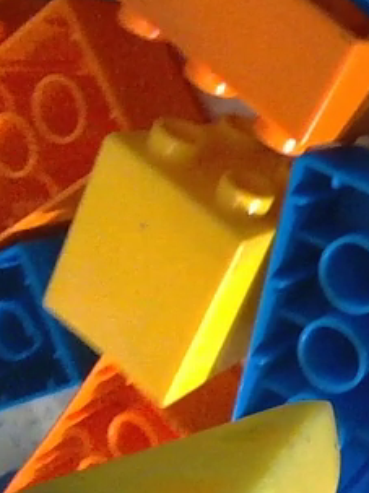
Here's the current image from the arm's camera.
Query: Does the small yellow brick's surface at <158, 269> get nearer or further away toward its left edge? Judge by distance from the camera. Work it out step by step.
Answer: Normal (right, down, forward): (-0.68, 0.23, -0.70)
Result: Further away
